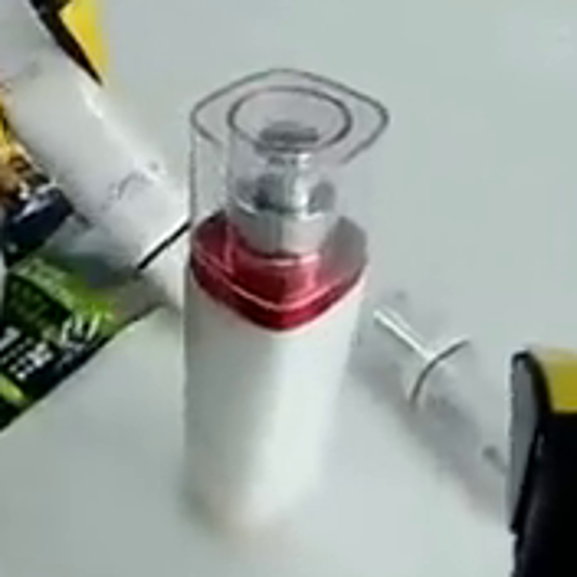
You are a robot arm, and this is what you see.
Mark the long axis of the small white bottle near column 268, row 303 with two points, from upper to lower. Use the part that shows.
column 283, row 72 and column 243, row 530
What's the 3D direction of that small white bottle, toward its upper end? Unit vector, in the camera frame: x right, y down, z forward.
x=0.07, y=-0.77, z=-0.63
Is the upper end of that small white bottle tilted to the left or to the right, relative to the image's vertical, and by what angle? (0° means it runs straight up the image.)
5 deg right
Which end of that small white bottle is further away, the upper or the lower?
lower
